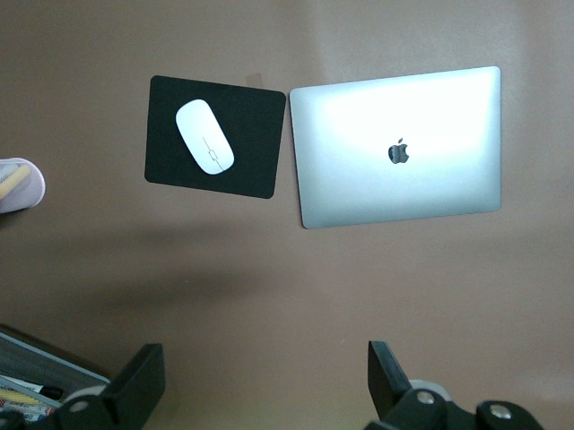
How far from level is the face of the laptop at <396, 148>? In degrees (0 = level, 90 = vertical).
1 deg.
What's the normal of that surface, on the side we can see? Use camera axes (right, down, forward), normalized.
x=-0.04, y=0.17, z=-0.98
